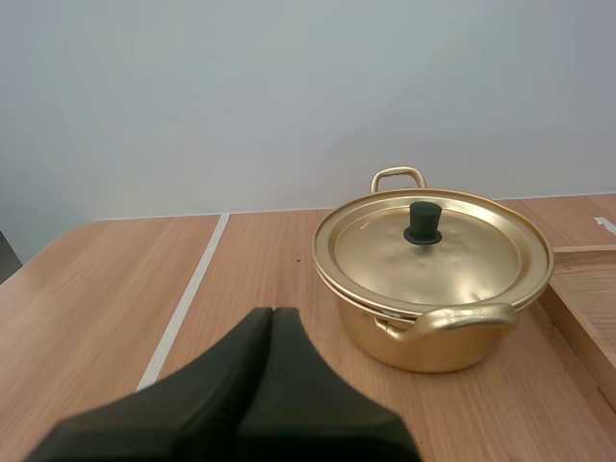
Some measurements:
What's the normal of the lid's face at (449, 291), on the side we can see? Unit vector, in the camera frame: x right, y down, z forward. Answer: x=-0.10, y=-0.85, z=-0.51
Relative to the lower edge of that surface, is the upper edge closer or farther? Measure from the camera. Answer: farther
